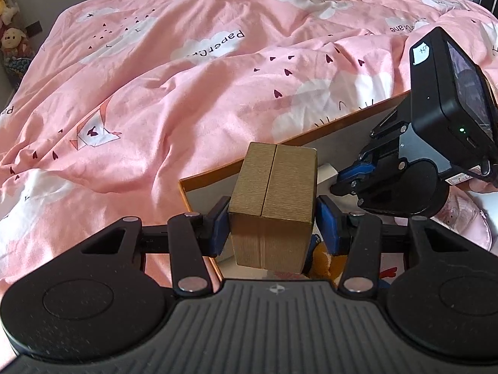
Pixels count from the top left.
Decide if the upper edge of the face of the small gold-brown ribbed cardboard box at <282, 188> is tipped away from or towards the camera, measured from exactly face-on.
away

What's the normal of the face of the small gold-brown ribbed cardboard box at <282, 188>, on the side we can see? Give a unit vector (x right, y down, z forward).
(-0.04, -0.62, -0.78)

